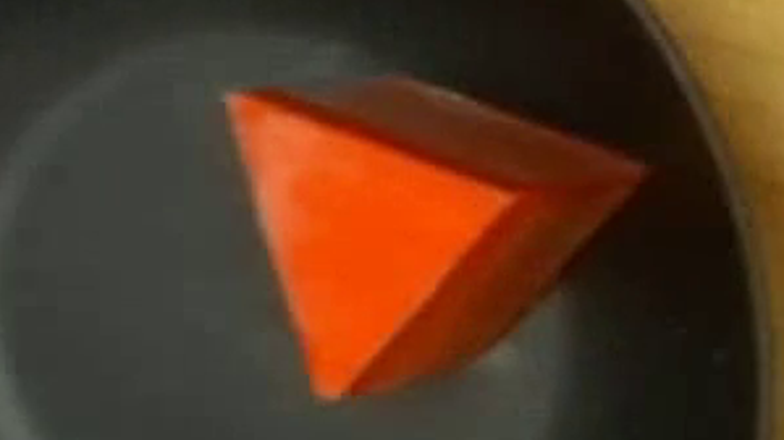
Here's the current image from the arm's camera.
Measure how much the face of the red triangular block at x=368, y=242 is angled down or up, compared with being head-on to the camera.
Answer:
13 deg down
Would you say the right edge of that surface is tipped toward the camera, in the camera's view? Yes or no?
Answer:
Yes
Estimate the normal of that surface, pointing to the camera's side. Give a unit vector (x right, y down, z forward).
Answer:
(-0.51, 0.19, -0.84)
